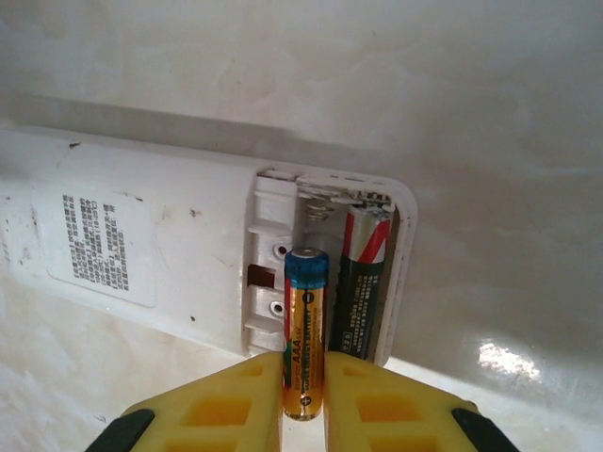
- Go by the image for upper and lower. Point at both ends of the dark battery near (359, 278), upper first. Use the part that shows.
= (369, 203) and (349, 356)
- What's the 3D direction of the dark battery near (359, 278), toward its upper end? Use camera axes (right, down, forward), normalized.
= x=0.07, y=-0.95, z=-0.30
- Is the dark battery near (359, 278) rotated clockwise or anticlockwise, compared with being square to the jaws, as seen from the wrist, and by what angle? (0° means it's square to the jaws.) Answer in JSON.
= {"direction": "clockwise", "degrees": 4}
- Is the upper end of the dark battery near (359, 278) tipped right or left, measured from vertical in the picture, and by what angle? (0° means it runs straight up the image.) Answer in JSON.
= {"direction": "right", "degrees": 7}
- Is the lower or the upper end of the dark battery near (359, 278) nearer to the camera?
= upper
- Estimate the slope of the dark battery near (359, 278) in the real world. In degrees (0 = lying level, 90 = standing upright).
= 1 degree
